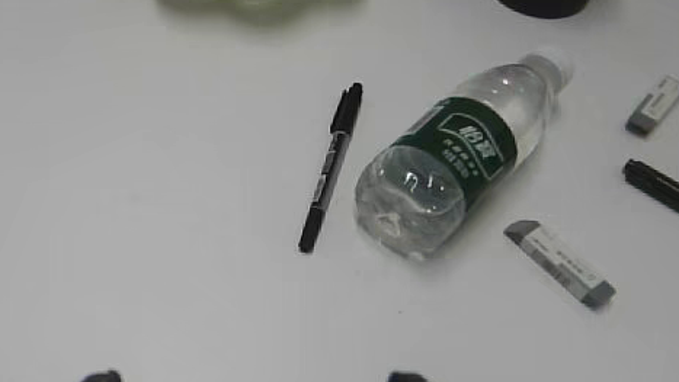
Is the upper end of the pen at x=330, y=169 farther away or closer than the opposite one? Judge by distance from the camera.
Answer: farther away
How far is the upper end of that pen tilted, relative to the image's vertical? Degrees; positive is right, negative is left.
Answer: 17
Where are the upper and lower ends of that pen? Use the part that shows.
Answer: x=356, y=82 and x=305, y=253
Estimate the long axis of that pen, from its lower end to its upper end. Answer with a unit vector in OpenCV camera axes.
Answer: [0.21, -0.75, 0.63]
